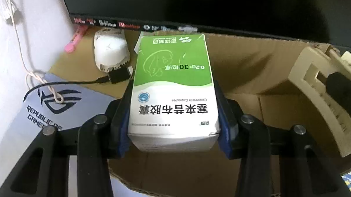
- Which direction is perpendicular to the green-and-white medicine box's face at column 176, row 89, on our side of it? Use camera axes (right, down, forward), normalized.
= [-0.02, -0.46, -0.89]
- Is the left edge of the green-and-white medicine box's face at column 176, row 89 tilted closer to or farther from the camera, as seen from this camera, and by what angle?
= 1 degree farther.
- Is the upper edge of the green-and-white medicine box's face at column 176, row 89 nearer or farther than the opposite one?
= Farther.
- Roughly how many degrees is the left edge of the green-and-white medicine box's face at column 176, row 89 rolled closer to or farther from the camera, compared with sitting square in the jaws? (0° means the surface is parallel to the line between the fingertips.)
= 3 degrees farther.
